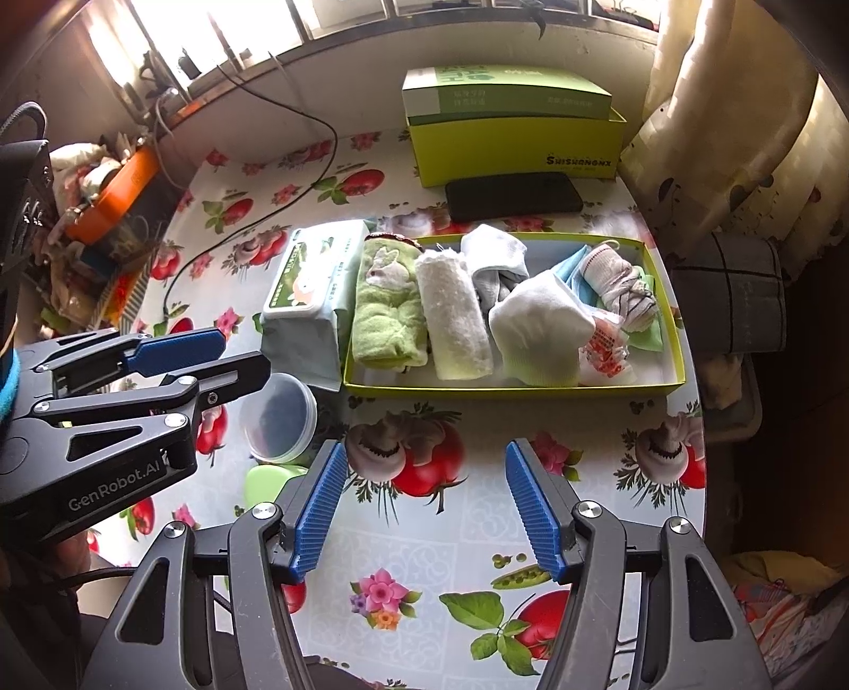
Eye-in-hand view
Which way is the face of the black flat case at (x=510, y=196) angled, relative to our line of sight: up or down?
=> up
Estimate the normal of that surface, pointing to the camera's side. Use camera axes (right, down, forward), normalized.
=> [-0.19, -0.42, -0.89]
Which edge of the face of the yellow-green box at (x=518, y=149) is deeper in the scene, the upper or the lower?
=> lower
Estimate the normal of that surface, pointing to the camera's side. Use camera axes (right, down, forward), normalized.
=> [0.02, 0.89, -0.45]
